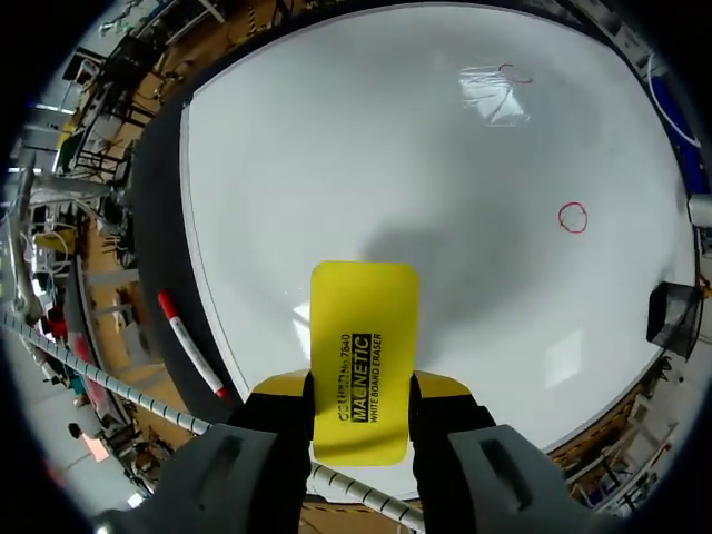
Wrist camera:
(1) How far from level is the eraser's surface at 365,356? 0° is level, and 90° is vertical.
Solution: 15°
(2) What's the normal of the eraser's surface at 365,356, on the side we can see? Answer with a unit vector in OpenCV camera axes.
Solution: (-0.02, -0.16, -0.99)
